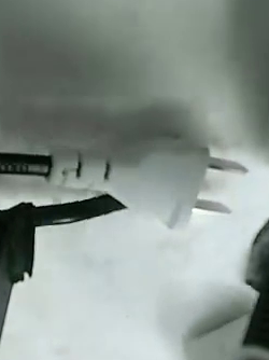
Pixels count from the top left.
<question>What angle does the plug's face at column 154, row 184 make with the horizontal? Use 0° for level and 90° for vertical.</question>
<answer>4°</answer>
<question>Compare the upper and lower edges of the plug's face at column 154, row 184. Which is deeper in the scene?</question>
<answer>lower</answer>
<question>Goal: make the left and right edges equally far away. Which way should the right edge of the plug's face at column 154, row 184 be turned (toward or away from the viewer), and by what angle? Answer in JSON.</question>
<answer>{"turn": "toward", "degrees": 19}</answer>
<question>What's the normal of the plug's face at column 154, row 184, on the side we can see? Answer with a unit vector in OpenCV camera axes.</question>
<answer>[0.26, 0.36, -0.89]</answer>
